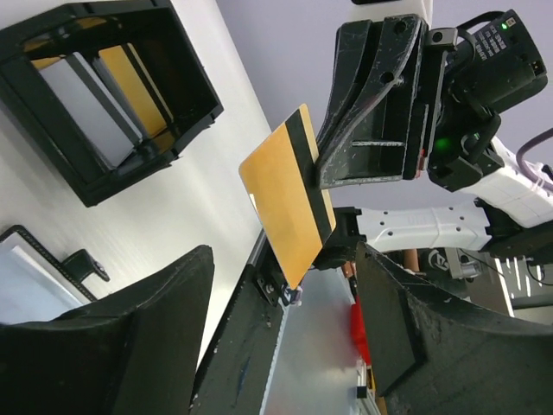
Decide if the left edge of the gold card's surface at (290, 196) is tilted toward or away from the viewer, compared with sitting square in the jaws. Toward
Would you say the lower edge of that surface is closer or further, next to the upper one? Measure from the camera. Further
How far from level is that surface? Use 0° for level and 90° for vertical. 27 deg
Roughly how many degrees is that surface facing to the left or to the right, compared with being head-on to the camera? Right by 53 deg
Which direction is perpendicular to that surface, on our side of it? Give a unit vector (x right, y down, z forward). x=0.77, y=0.14, z=-0.62
